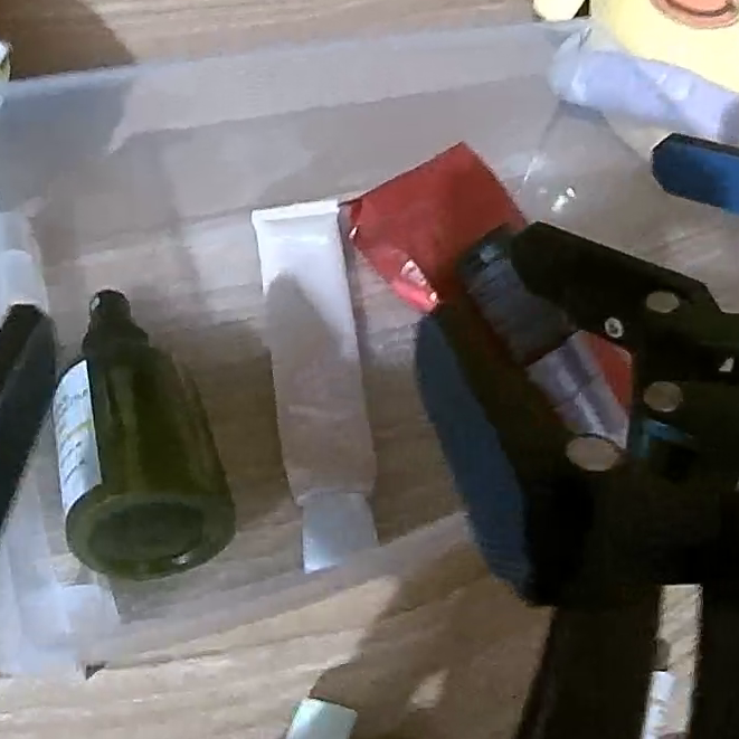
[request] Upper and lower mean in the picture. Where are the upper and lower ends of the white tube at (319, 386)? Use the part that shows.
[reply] (295, 204) and (340, 567)
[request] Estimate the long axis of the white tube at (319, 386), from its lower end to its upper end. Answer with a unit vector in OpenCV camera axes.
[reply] x=-0.16, y=-0.83, z=0.53
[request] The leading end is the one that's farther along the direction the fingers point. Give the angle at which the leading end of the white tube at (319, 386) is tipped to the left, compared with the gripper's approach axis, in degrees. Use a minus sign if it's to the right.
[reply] 1
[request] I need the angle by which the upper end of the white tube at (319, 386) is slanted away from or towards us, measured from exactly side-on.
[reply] 34° away
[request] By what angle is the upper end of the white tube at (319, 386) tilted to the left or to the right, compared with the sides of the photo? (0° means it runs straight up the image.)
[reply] 7° left
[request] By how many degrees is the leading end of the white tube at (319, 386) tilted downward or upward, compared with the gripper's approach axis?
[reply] 22° up
